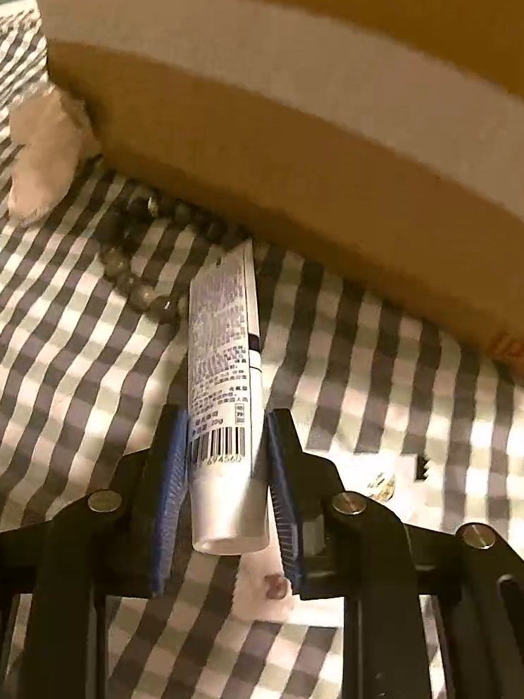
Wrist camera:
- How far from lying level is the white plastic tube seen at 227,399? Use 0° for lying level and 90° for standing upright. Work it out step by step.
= Ends: lower 225,555; upper 230,242
Axis, upper to lower (right, down, forward): [0.04, 0.82, -0.57]
Up: [-0.02, -0.44, -0.90]
Result: 8 deg.
